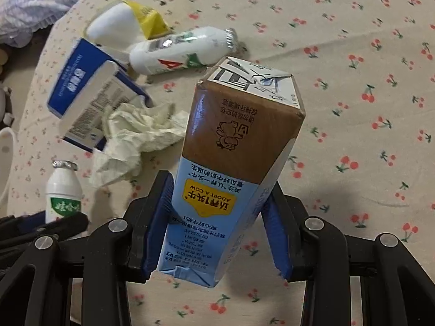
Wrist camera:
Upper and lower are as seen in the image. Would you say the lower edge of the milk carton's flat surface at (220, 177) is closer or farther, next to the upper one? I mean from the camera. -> Farther.
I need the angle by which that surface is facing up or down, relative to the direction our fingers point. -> 4° down.
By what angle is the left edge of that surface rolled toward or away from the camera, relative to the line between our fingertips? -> 11° away.
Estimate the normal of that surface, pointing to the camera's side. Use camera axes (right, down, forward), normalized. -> (-0.18, 0.49, -0.85)
